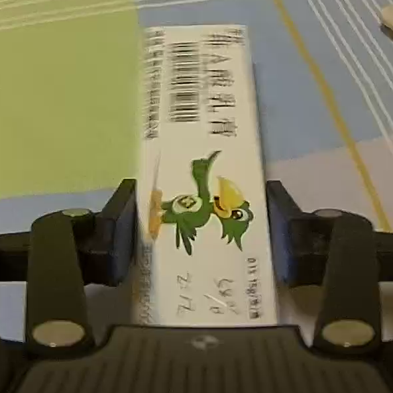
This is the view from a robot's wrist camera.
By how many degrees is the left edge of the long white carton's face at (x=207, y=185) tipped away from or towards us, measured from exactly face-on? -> 1 deg towards us
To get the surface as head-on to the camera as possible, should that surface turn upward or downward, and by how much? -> turn it 30 deg downward
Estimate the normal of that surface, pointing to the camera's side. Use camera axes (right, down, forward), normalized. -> x=0.00, y=-0.48, z=-0.88
